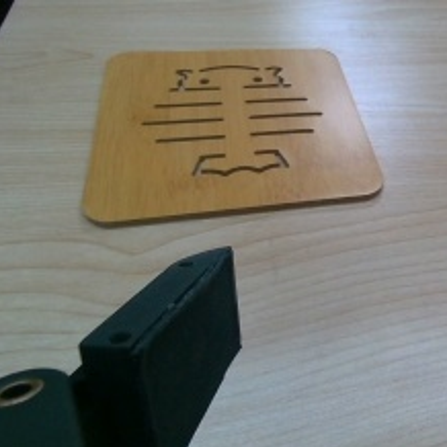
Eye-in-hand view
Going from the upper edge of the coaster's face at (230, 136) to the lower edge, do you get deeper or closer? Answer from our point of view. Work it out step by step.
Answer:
Normal (right, down, forward): x=-0.14, y=-0.66, z=-0.74
Result: closer
